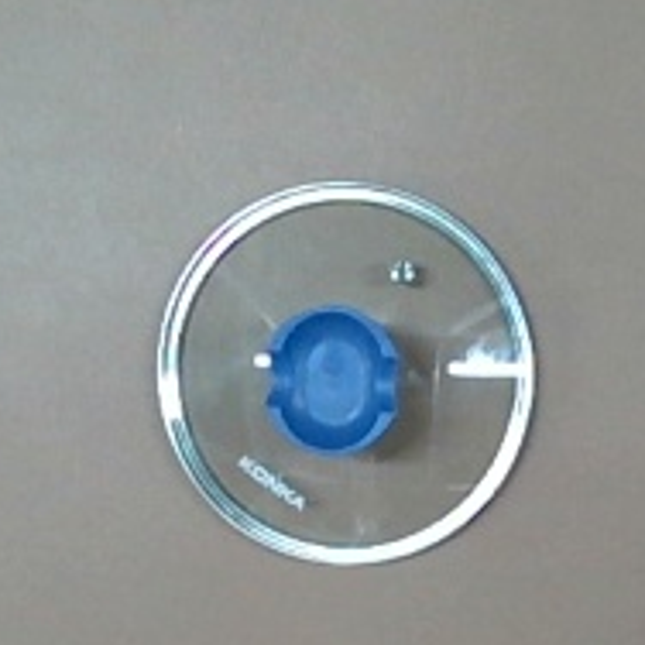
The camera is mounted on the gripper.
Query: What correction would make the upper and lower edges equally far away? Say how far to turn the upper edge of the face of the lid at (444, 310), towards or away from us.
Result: turn it 2° towards us
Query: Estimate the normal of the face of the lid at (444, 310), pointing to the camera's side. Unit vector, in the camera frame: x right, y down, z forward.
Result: x=-0.14, y=-0.03, z=-0.99
